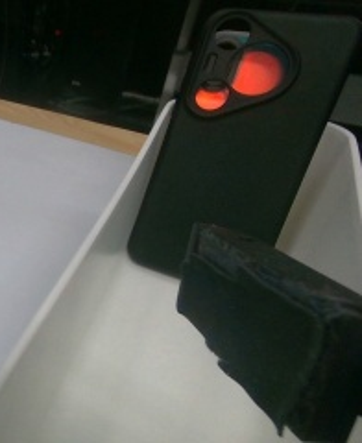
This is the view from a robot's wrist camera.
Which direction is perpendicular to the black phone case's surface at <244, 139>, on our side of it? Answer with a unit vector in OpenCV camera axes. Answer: x=0.06, y=0.09, z=-0.99
